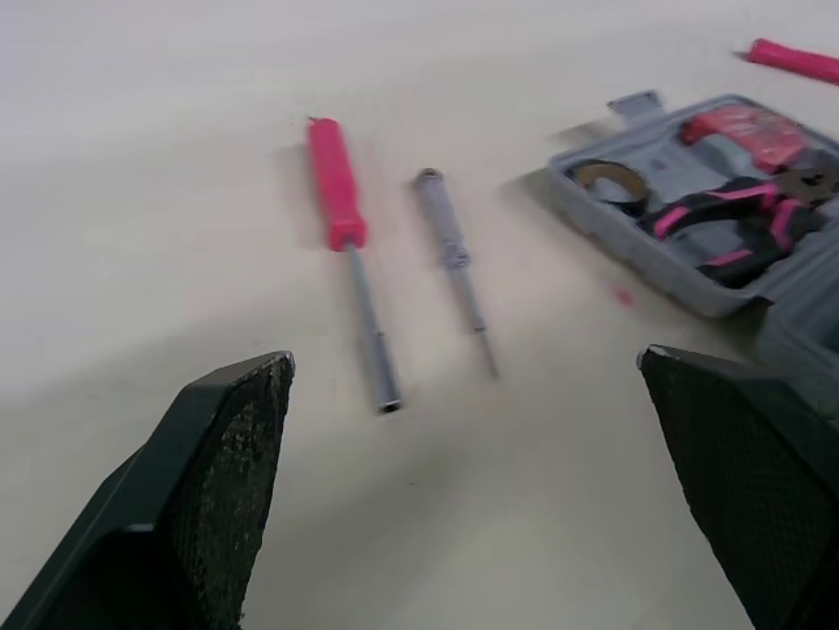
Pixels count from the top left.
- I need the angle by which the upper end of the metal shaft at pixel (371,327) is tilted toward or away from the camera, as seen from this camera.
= 38 degrees away.
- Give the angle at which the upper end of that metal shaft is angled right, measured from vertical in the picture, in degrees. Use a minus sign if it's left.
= -13
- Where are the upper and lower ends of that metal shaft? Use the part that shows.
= (352,243) and (391,411)
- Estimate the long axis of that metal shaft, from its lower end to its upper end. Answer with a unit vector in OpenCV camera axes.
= [-0.24, -0.77, 0.59]
